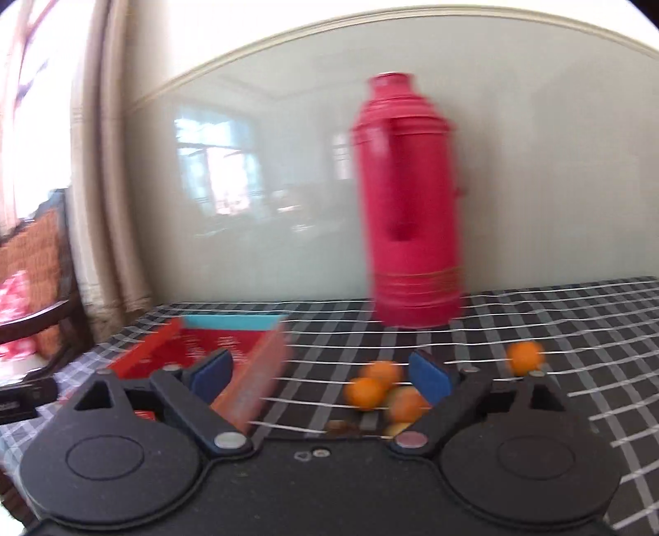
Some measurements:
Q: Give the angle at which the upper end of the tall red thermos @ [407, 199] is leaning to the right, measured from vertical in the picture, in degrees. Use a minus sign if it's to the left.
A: -6
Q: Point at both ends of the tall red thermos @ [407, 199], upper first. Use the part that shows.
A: [387, 73] and [416, 328]
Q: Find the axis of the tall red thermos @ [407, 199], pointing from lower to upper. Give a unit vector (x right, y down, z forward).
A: [-0.14, -0.95, -0.27]
